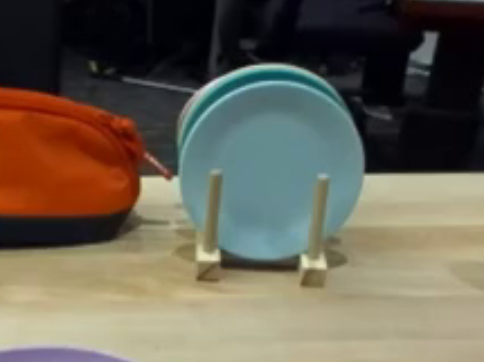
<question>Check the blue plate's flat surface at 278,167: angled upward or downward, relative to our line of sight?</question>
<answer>Downward.</answer>
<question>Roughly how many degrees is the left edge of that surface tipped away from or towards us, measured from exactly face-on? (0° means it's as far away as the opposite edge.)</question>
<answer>6 degrees towards us.</answer>
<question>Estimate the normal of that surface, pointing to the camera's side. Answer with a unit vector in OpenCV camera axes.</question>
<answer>(0.07, 0.29, -0.96)</answer>
